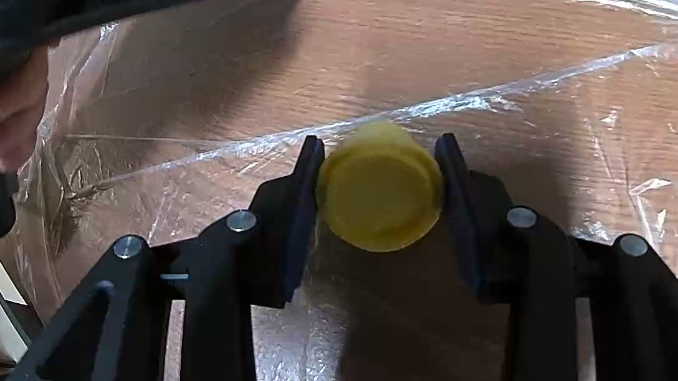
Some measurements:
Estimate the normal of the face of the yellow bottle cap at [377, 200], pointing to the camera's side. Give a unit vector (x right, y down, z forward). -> [-0.15, 0.38, -0.91]
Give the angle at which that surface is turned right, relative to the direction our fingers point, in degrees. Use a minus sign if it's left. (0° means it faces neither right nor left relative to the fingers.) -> -3
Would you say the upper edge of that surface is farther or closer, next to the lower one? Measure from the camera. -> closer
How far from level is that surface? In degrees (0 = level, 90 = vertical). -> 38 degrees
